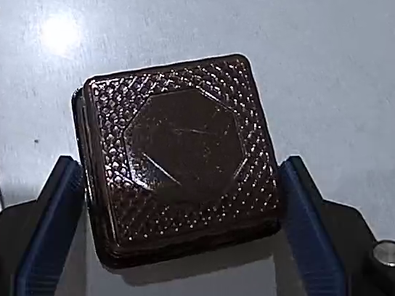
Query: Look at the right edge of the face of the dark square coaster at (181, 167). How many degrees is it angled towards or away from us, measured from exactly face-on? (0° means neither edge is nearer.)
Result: away by 5 degrees
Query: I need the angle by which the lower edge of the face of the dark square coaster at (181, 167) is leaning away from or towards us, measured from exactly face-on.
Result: towards by 10 degrees
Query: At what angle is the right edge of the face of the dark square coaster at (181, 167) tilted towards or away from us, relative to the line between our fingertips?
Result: away by 4 degrees
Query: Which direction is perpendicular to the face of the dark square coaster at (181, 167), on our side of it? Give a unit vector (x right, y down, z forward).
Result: (0.12, -0.22, -0.97)
